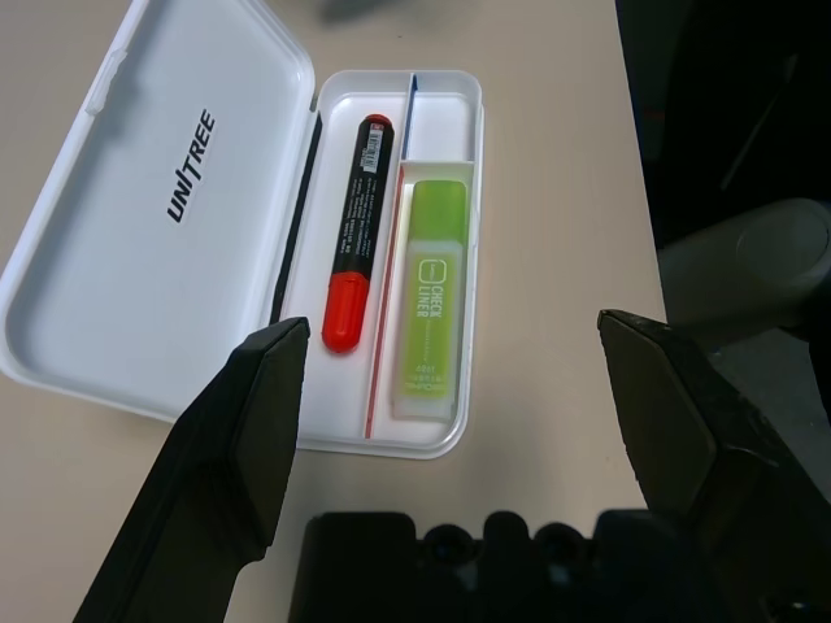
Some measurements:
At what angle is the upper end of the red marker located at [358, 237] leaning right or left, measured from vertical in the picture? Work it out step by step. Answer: Ends: upper [380, 114]; lower [339, 352]
Result: right by 10 degrees
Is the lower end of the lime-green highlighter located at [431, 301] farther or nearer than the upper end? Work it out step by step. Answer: Ends: lower [424, 420]; upper [437, 180]
Axis, upper to lower (right, down, forward): [-0.06, 0.91, -0.41]
Result: nearer
